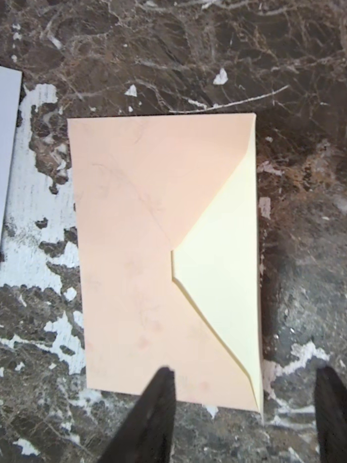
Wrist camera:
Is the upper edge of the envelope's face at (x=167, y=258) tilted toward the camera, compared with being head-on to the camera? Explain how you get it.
Normal (right, down, forward): (-0.39, 0.29, -0.87)
Result: yep
